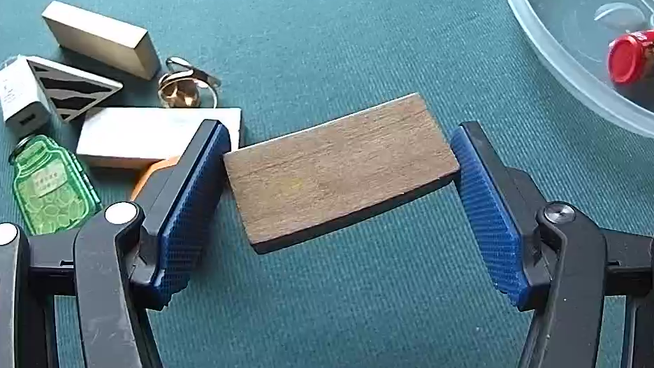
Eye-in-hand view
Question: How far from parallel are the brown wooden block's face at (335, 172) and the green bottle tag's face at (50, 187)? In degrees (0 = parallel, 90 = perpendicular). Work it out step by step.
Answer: Normal (right, down, forward): x=-0.05, y=-0.44, z=-0.90
Other normal: x=-0.02, y=-0.40, z=-0.92
Result: 3 degrees

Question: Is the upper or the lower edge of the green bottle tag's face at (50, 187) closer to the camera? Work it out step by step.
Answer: Normal (right, down, forward): x=-0.02, y=-0.40, z=-0.92
Result: lower

